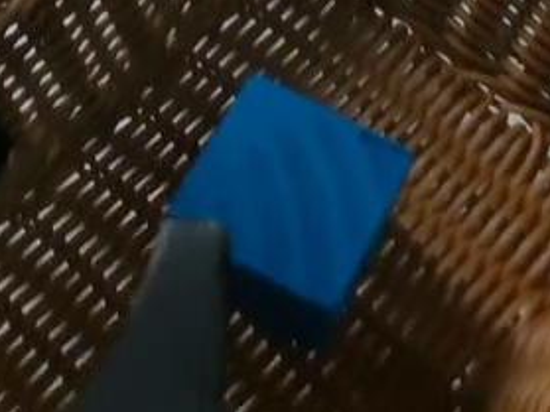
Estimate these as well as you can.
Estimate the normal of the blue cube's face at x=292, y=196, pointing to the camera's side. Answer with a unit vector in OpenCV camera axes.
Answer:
(0.05, -0.38, -0.92)
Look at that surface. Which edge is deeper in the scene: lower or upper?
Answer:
the upper edge
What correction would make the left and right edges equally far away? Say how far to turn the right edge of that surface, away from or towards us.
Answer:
turn it 4° towards us
